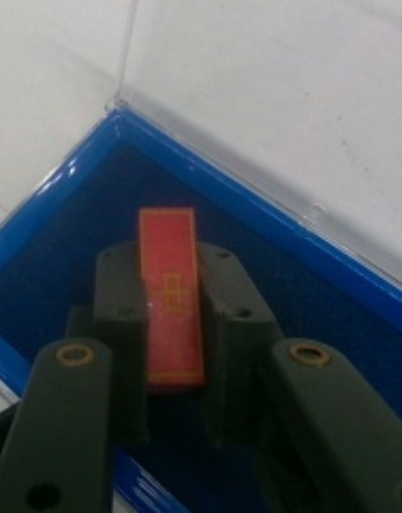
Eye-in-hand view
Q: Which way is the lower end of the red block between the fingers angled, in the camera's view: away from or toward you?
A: toward
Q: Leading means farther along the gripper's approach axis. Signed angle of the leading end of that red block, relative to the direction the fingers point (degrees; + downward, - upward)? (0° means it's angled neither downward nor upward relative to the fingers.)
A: -52
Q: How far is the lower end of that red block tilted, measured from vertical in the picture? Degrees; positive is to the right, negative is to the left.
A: 4
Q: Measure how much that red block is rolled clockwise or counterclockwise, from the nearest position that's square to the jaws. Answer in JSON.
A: {"direction": "CCW", "degrees": 2}
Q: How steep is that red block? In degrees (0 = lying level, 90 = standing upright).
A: 1 degree
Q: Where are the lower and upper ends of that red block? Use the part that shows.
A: x=177, y=387 and x=166, y=206
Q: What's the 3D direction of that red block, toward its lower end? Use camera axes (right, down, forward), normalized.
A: [0.08, 0.94, -0.34]
